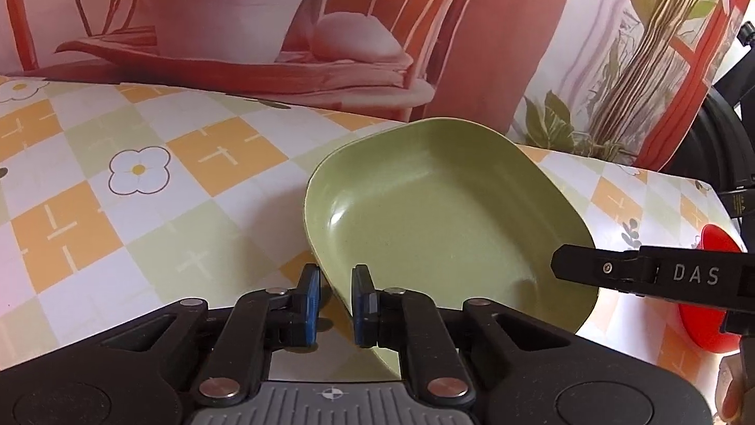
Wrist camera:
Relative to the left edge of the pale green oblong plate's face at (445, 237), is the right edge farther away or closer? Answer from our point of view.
farther away
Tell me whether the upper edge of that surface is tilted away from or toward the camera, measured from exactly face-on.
away
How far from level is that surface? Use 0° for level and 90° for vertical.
7 degrees
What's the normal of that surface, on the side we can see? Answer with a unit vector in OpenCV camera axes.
(0.22, -0.52, -0.82)
